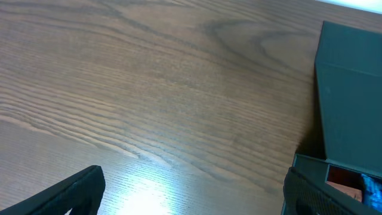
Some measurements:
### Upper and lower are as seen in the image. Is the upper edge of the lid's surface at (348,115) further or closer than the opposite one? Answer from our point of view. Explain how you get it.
Normal (right, down, forward): [0.07, -0.52, -0.85]
Result: further

